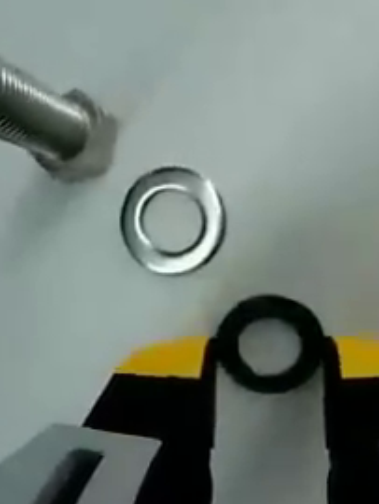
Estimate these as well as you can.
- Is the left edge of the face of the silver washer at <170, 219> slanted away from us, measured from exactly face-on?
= Yes
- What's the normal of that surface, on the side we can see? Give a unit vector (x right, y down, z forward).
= [-0.21, 0.05, -0.98]
